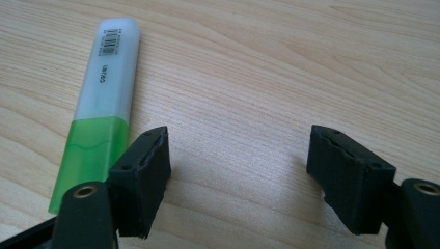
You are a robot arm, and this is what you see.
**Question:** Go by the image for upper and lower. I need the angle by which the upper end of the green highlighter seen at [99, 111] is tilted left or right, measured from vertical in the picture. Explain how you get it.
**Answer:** Ends: upper [124, 15]; lower [73, 213]
Result: Right by 15 deg.

